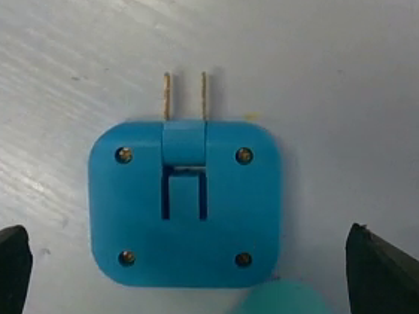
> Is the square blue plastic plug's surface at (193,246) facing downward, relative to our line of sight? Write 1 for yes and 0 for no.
1
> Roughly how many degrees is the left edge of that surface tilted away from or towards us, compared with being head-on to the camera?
Away by 4°.
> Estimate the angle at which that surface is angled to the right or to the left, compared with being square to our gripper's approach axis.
Left by 3°.
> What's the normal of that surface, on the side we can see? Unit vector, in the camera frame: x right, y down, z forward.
[-0.05, 0.16, -0.99]
